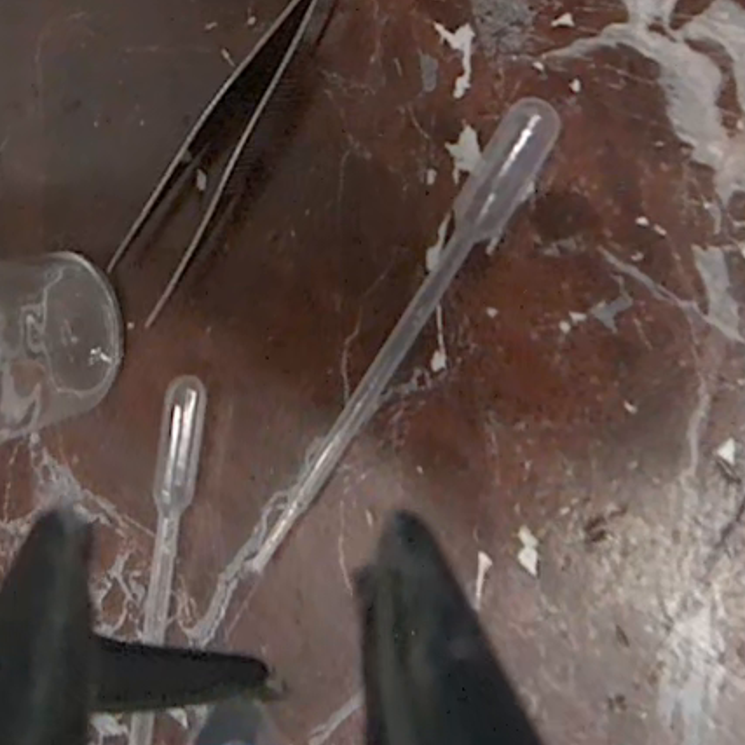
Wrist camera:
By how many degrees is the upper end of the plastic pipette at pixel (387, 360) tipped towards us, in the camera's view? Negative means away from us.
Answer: 36
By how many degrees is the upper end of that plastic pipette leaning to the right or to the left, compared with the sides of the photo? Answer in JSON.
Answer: {"direction": "right", "degrees": 33}
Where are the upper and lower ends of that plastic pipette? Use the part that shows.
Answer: (553, 106) and (203, 641)
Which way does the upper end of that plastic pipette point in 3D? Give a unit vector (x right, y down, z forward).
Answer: (0.49, -0.66, -0.57)
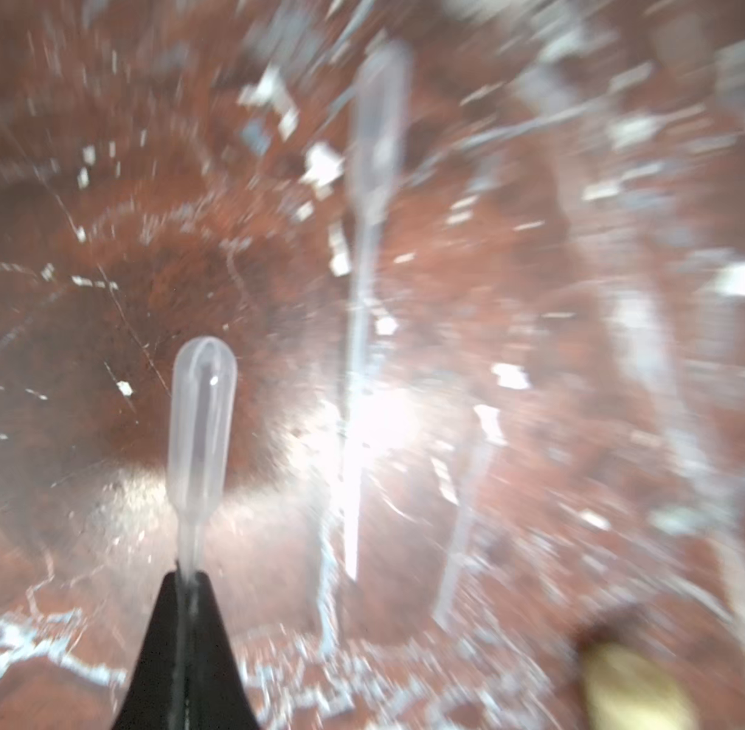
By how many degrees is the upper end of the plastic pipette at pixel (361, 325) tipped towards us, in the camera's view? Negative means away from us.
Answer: 9
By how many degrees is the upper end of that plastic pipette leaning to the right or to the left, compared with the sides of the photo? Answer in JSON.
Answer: {"direction": "right", "degrees": 4}
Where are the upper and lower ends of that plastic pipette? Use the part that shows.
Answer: (379, 43) and (344, 577)
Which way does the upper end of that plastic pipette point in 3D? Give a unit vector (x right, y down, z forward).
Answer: (0.07, -0.98, -0.20)
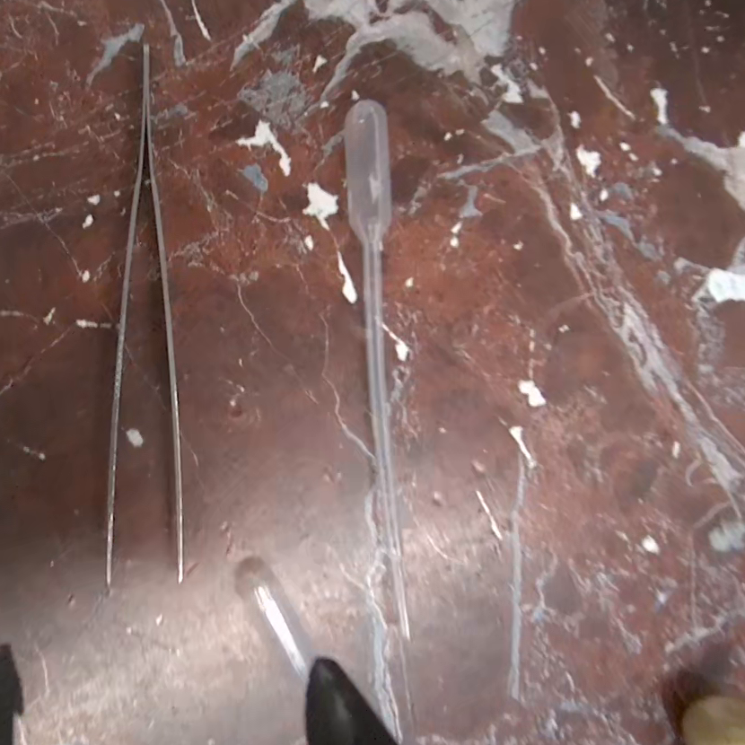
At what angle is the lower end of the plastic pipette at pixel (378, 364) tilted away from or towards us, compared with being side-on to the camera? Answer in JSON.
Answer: {"direction": "away", "degrees": 5}
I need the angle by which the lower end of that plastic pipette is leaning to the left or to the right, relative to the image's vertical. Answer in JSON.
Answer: {"direction": "right", "degrees": 4}
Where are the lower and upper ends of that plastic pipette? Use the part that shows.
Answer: (395, 637) and (360, 100)
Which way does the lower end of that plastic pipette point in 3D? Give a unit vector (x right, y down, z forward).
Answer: (0.06, 0.99, 0.09)
